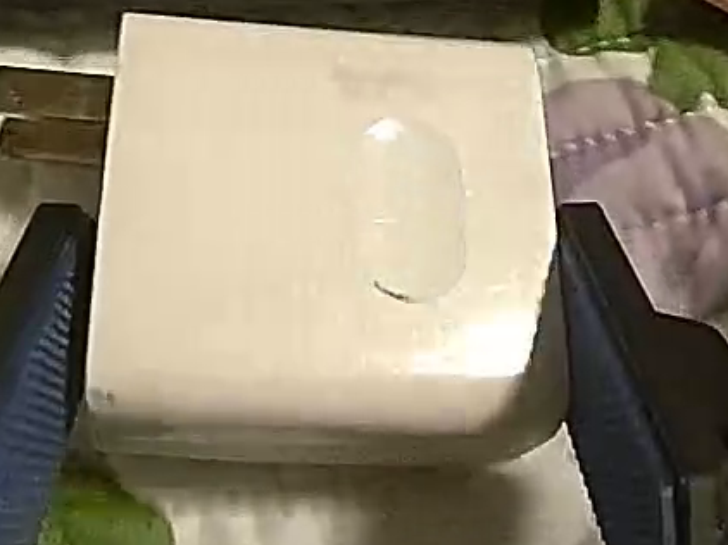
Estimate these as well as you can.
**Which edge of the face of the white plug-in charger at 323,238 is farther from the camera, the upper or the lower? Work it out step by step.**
Normal (right, down, forward): (0.16, -0.28, -0.95)
Result: Upper.

